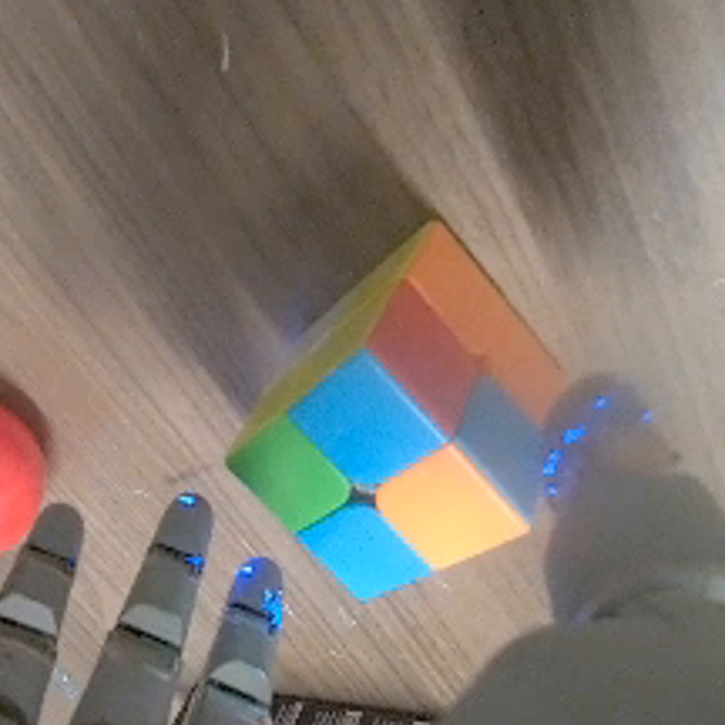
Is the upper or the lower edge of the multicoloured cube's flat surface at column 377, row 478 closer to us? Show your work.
Normal (right, down, forward): (-0.29, 0.51, -0.81)
Result: the upper edge

